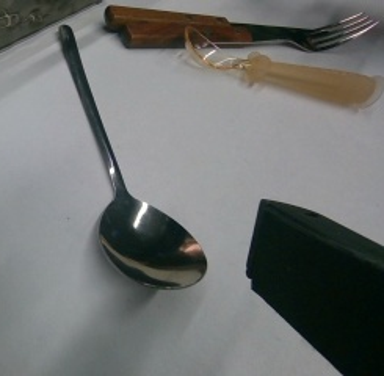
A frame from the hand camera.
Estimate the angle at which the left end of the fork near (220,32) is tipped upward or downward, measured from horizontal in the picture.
3° up
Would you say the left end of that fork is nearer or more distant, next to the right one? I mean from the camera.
nearer
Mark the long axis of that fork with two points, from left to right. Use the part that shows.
(104,26) and (371,39)
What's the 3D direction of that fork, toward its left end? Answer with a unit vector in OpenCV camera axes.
x=-0.80, y=0.07, z=-0.60
